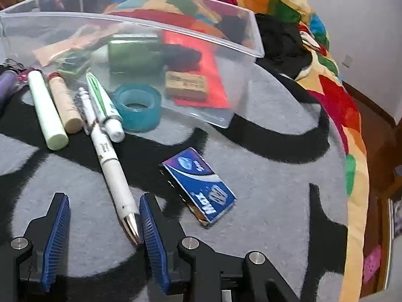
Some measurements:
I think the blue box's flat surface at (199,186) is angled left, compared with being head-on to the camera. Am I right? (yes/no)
No.
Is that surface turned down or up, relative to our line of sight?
Up.
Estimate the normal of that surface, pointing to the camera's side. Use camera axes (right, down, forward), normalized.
x=0.33, y=-0.60, z=-0.73
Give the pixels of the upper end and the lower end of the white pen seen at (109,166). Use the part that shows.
(79,87) and (140,243)
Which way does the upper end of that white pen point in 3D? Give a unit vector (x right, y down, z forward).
x=-0.51, y=-0.75, z=0.41
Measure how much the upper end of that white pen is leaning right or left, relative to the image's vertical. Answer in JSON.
{"direction": "left", "degrees": 21}
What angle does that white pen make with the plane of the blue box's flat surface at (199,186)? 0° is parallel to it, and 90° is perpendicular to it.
0 deg.
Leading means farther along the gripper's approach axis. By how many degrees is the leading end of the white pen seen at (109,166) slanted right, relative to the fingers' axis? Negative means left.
-20
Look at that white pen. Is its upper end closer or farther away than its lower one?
Farther away.
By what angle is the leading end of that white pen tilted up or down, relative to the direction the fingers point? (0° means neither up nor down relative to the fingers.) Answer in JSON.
{"direction": "up", "degrees": 36}
